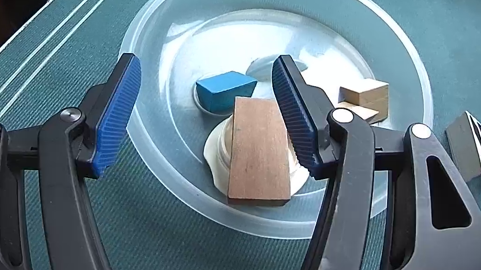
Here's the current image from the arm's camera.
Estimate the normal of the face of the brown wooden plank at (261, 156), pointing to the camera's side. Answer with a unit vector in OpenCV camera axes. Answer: [0.17, -0.47, -0.87]
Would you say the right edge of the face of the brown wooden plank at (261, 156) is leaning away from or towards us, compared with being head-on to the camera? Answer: away
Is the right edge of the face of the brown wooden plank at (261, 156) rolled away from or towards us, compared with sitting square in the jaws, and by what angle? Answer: away by 4 deg
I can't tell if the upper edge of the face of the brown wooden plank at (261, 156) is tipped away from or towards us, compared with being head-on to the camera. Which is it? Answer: away
